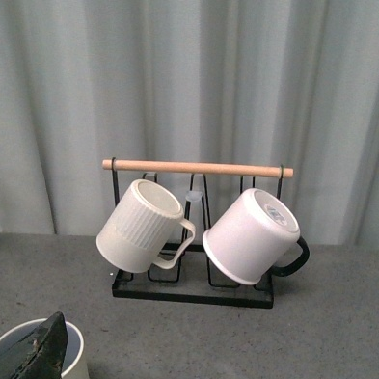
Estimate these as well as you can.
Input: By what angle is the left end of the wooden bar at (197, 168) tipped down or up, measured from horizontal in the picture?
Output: Up by 3 deg
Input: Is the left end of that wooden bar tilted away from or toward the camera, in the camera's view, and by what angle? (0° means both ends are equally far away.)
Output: Away by 6 deg
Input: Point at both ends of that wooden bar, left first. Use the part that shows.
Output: (102, 164) and (292, 173)
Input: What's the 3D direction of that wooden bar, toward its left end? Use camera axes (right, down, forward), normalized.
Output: (-0.99, -0.05, 0.12)
